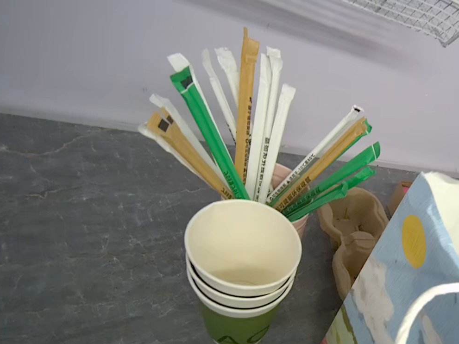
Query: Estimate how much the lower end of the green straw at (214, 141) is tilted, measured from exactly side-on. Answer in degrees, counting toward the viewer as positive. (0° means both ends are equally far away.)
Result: -32
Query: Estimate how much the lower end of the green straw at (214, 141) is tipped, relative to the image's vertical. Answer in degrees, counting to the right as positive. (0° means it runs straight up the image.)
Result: 26
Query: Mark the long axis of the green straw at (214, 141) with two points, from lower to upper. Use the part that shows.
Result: (244, 201) and (178, 69)
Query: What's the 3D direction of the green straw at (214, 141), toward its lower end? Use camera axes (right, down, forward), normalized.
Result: (0.33, 0.74, 0.58)
